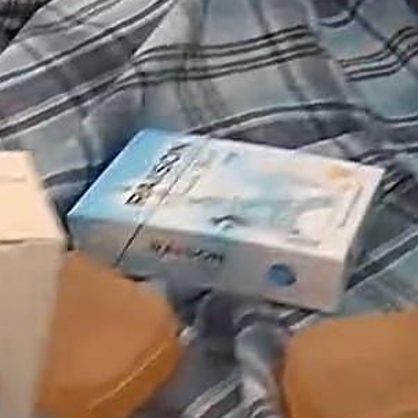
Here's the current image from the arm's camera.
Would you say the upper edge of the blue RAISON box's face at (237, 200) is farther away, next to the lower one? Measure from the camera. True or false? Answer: true
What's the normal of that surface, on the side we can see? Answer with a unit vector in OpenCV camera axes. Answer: (-0.02, -0.81, -0.58)
